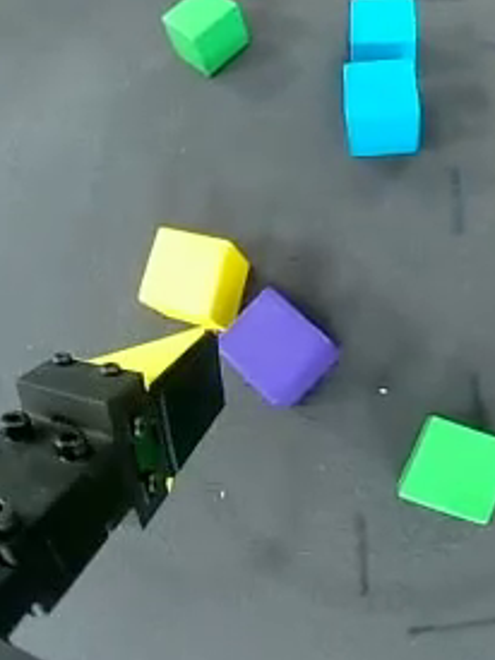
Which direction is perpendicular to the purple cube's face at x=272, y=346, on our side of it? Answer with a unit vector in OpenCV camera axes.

[-0.27, -0.17, -0.95]

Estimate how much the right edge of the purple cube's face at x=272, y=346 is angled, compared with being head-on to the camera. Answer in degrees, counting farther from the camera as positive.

-13

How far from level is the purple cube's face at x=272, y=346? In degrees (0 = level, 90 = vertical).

1 degree.

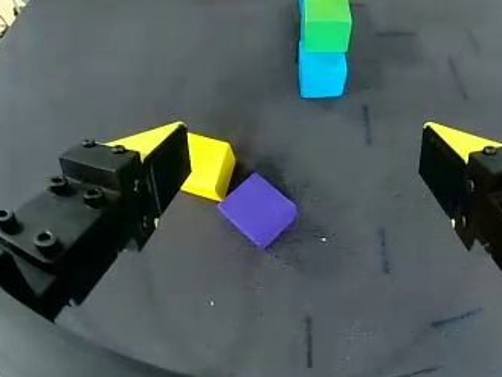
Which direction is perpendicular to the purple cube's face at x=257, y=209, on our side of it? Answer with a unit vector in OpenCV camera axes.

[-0.12, -0.26, -0.96]

